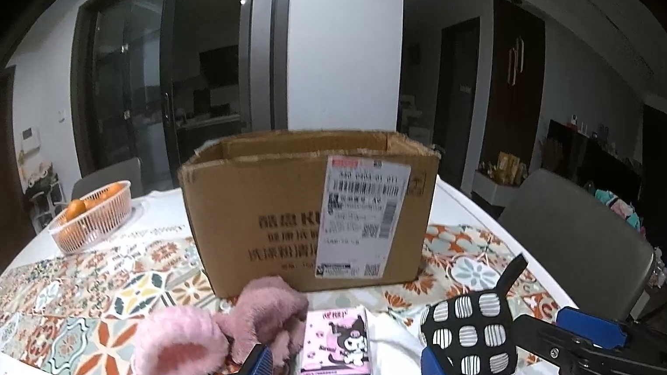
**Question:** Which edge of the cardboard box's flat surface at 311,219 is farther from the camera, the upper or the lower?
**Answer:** the lower edge

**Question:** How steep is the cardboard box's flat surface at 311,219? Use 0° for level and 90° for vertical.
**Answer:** 89°

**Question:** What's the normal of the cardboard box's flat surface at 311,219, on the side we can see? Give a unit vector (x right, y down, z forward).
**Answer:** [0.13, 0.35, -0.93]

